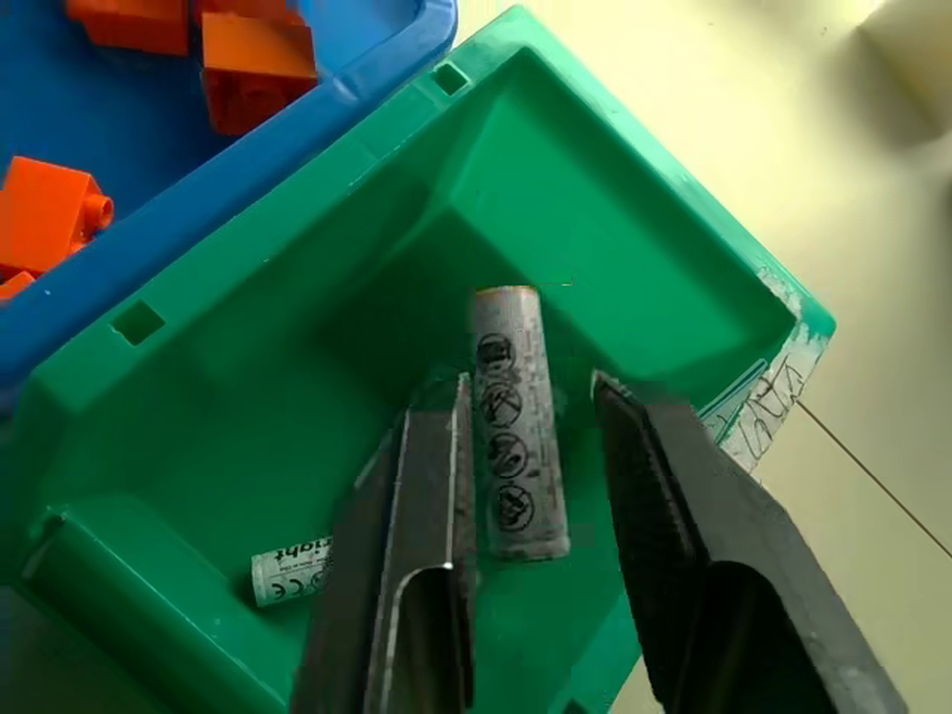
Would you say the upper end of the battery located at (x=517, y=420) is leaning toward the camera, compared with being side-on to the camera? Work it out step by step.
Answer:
Ends: upper (x=503, y=286); lower (x=532, y=561)
Axis, lower to upper (right, down, forward): (-0.08, -0.95, 0.29)
Result: No
